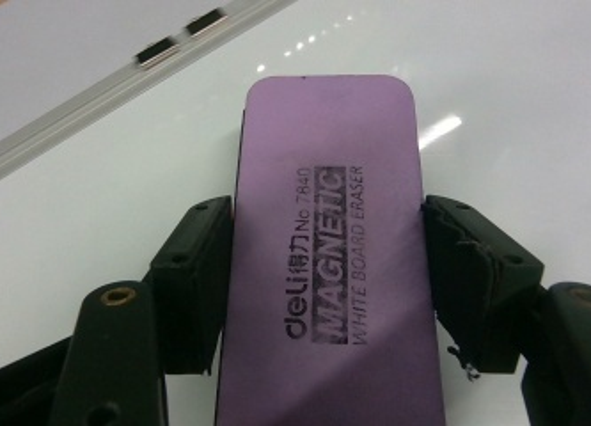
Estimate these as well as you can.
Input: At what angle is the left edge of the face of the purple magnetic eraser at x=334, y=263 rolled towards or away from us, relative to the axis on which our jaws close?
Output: Away from us by 3 degrees.
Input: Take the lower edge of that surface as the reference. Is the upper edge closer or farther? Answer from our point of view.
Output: Farther.
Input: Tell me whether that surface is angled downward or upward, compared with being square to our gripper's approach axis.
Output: Upward.
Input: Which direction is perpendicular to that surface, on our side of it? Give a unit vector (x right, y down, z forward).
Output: x=-0.04, y=-0.38, z=-0.93
